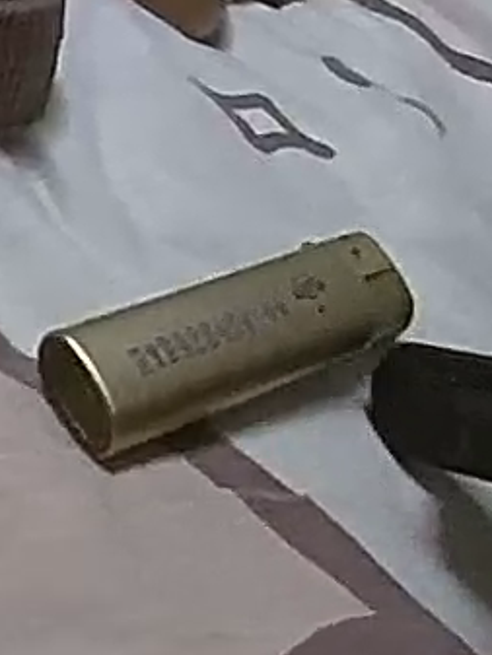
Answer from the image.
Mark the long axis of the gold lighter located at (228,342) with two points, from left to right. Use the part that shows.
(49,410) and (403,271)
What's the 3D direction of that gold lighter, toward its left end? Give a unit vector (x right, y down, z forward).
[-0.62, 0.23, -0.75]
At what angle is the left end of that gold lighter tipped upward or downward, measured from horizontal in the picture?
Downward by 21°.
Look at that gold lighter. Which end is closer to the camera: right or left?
The left end.
